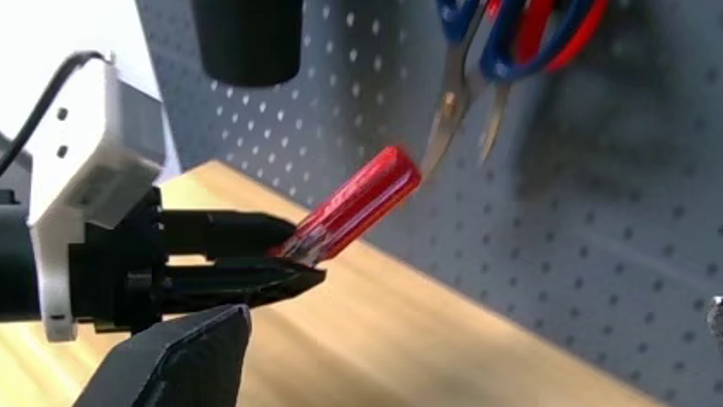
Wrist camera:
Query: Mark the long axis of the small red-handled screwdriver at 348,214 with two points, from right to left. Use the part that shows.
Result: 411,159 and 285,269
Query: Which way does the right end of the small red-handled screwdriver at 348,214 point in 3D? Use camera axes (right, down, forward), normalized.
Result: (0.71, -0.63, -0.31)
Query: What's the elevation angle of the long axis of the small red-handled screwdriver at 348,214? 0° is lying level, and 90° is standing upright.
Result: 38°
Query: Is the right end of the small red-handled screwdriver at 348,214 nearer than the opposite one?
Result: yes
